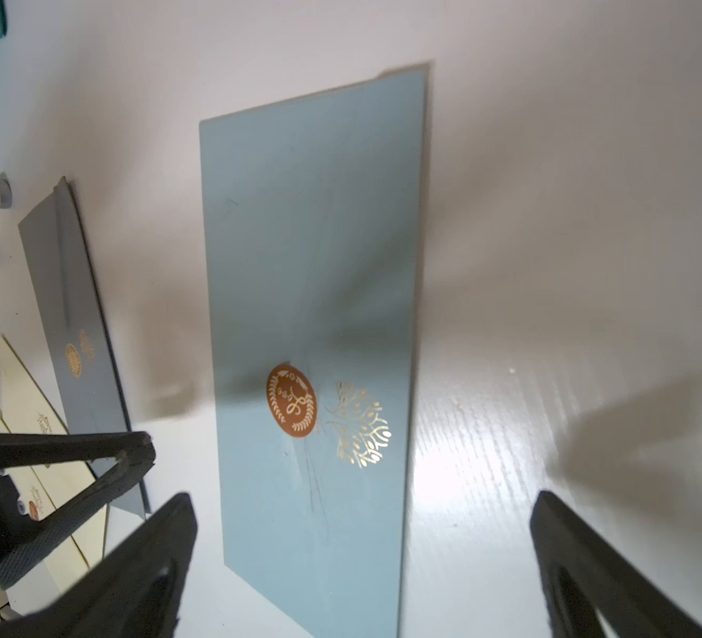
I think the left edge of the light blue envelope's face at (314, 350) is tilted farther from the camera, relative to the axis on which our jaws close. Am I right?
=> Yes.
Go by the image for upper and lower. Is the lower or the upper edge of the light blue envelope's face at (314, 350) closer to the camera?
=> Upper.
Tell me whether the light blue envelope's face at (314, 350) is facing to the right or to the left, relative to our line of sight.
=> Left.
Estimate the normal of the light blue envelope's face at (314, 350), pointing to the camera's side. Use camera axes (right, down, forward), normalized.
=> [-0.52, 0.18, -0.84]
